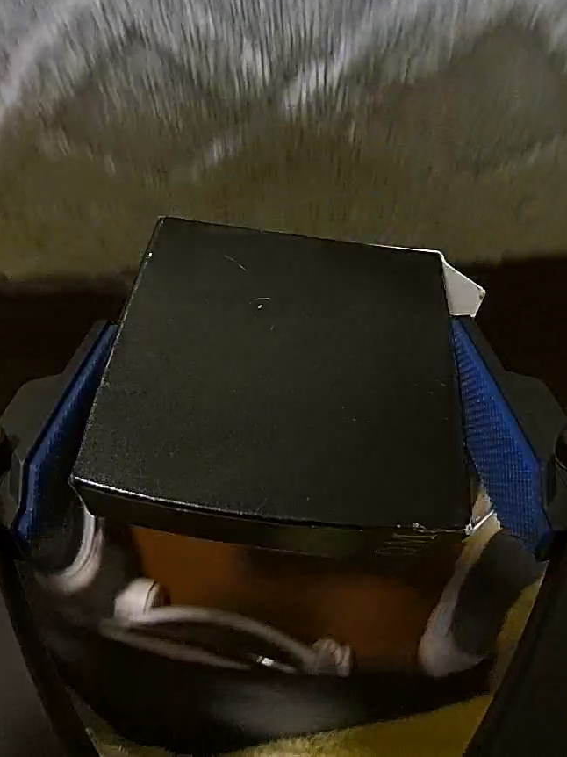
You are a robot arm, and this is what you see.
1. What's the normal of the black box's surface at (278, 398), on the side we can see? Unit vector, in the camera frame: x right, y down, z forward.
(0.12, -0.55, -0.83)
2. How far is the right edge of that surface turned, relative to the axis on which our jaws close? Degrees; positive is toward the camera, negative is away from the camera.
-6
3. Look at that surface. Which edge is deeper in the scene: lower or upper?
Upper.
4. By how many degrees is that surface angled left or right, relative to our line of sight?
7 deg right.
